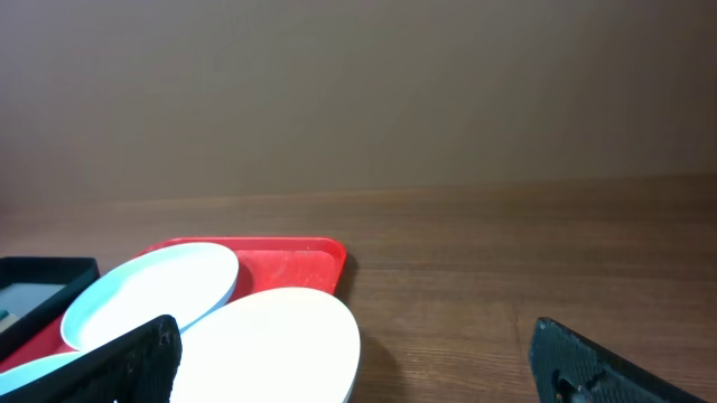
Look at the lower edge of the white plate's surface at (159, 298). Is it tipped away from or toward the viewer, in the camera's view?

Toward the viewer

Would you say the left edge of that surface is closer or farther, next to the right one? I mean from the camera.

Farther

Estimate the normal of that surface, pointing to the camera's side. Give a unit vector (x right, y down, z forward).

x=-0.11, y=-0.89, z=-0.44

